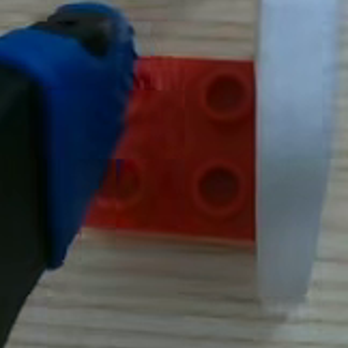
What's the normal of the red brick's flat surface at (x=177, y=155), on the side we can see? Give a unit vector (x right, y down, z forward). x=-0.17, y=0.09, z=-0.98
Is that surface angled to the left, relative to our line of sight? yes
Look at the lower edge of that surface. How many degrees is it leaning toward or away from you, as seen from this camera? 4 deg away from me
